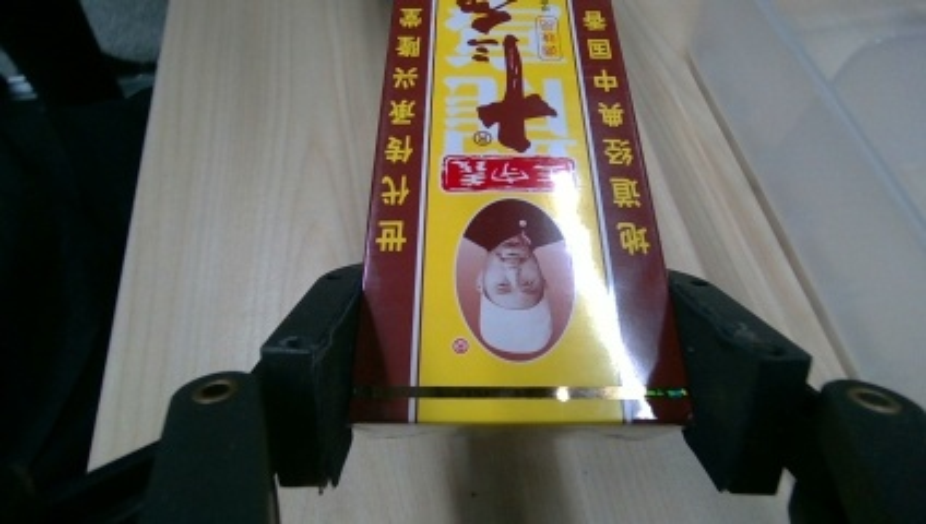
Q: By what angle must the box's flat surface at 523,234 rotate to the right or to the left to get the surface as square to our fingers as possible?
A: 0 degrees
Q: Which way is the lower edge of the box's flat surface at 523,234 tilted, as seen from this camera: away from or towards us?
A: towards
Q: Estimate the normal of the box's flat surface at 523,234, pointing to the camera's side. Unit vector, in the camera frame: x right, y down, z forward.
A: x=0.00, y=-0.38, z=-0.93
